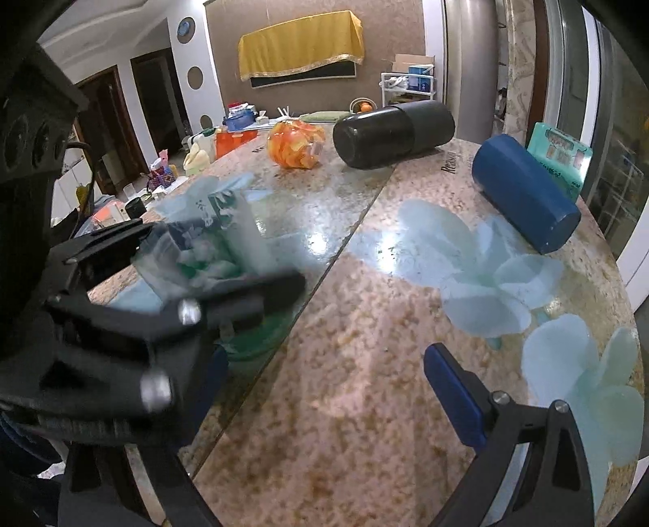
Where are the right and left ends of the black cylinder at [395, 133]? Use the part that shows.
[453, 118] and [337, 152]
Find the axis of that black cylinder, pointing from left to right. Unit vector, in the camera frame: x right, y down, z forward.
x=0.87, y=-0.47, z=0.14
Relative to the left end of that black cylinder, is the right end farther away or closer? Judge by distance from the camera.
Farther away
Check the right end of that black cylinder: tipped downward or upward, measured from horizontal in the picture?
Upward
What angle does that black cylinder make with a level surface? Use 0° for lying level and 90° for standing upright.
8 degrees
